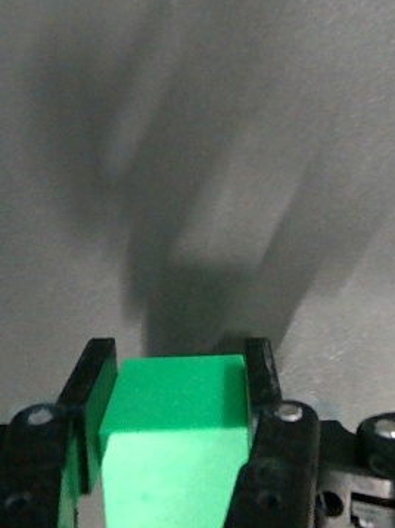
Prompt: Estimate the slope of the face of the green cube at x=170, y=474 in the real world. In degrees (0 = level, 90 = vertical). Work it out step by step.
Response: Normal (right, down, forward): [-0.02, 0.30, -0.95]
Up: [-0.21, 0.32, -0.93]
Result: 11 degrees

